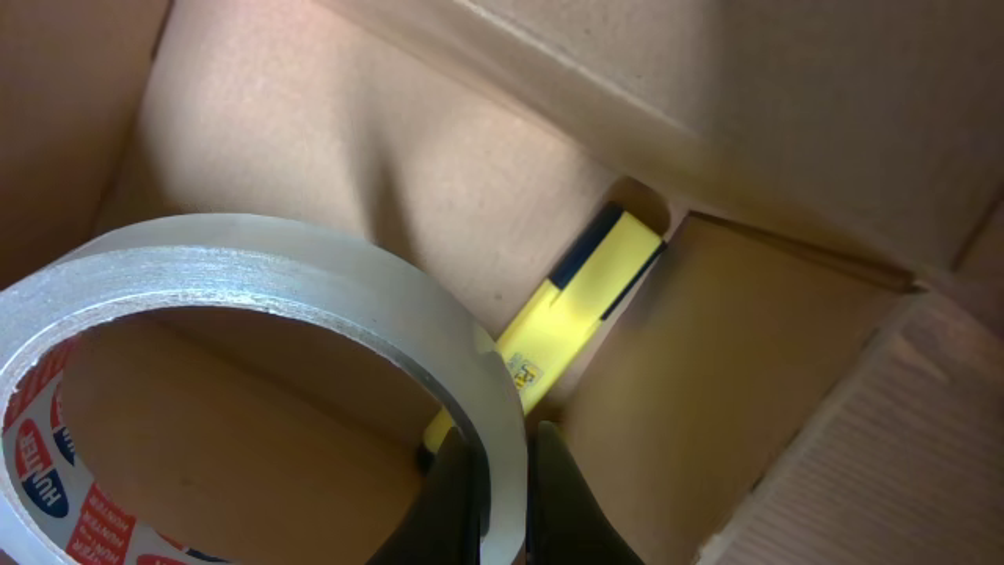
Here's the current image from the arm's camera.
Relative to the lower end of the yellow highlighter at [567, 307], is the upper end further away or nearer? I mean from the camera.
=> nearer
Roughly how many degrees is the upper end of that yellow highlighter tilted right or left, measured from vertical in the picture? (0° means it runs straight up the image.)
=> right by 38°
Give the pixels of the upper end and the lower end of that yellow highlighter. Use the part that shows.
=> [636, 219] and [500, 394]
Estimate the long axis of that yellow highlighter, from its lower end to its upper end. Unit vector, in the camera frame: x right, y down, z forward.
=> (0.57, -0.79, -0.22)
